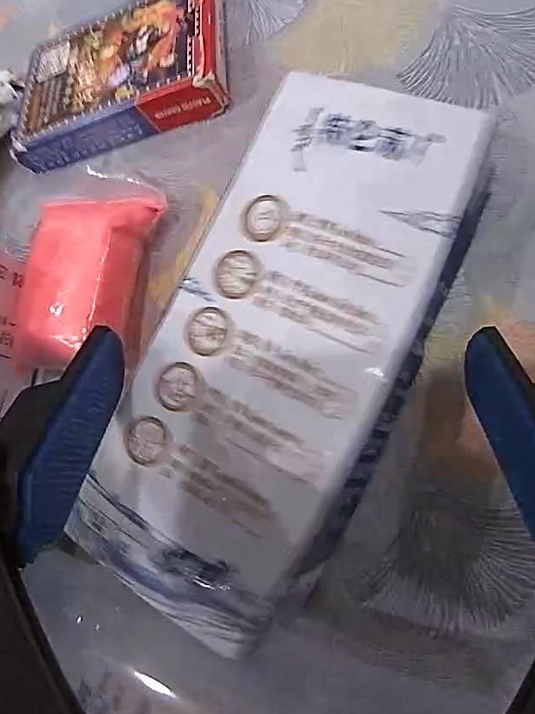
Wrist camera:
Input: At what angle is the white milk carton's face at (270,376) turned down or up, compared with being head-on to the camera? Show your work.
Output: Normal (right, down, forward): x=-0.35, y=-0.17, z=-0.92
Result: Up by 8°.
